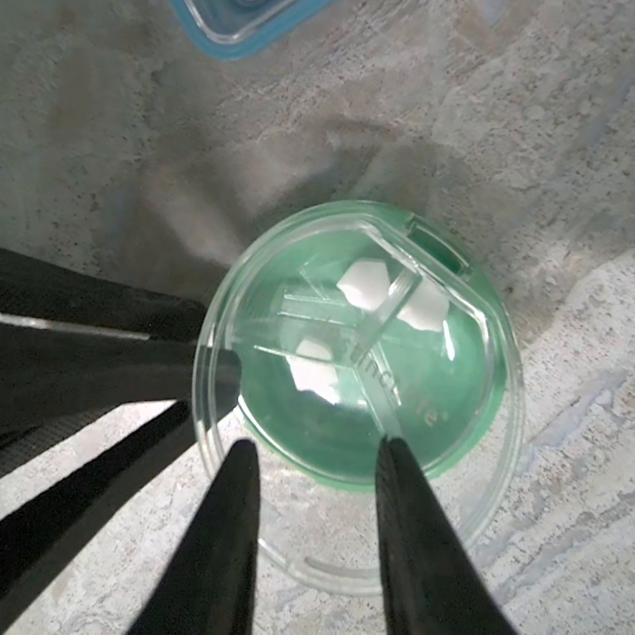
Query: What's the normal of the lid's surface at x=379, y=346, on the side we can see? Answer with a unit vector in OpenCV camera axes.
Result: (-0.17, 0.35, -0.92)
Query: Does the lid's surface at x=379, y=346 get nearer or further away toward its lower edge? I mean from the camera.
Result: further away
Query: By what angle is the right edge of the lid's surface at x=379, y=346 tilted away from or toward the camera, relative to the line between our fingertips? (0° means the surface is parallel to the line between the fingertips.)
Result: toward by 11 degrees
